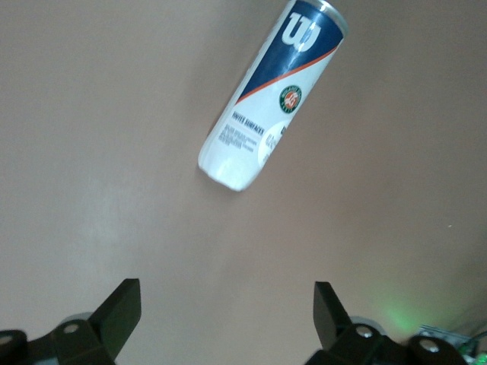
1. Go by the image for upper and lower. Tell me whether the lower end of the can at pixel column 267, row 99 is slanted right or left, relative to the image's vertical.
Left
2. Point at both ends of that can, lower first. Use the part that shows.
column 216, row 181 and column 327, row 2
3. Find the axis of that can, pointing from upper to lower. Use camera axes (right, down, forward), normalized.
x=-0.53, y=0.83, z=0.18
